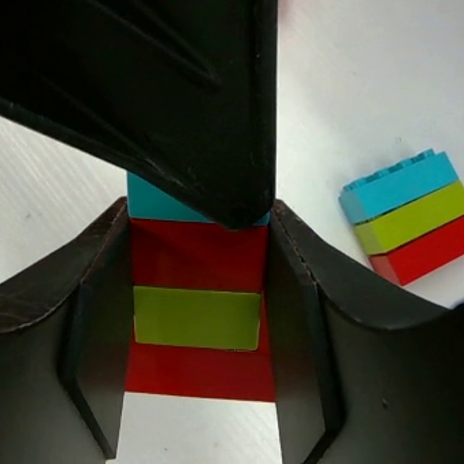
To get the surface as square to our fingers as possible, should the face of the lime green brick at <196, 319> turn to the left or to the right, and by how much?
turn it right by 4°
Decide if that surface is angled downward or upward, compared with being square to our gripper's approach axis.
up
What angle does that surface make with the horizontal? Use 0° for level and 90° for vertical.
39°
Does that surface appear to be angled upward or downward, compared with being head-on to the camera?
down
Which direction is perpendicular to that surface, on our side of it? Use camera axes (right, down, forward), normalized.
(-0.03, 0.55, -0.83)
